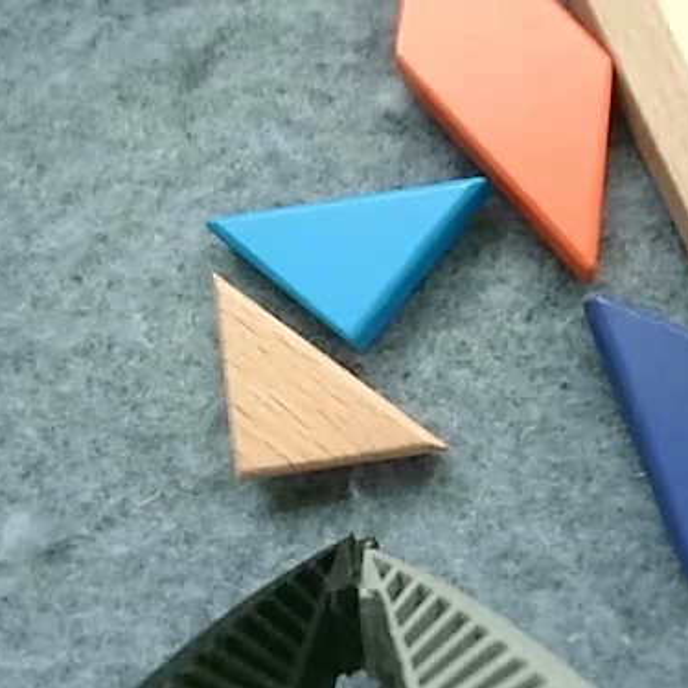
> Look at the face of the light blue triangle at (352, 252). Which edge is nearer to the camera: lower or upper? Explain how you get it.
Normal (right, down, forward): x=-0.24, y=-0.20, z=-0.95
Result: lower
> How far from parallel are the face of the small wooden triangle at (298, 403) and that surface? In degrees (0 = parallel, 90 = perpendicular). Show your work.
Normal (right, down, forward): x=-0.21, y=-0.20, z=-0.96
Other normal: x=-0.24, y=-0.20, z=-0.95
Result: 1°
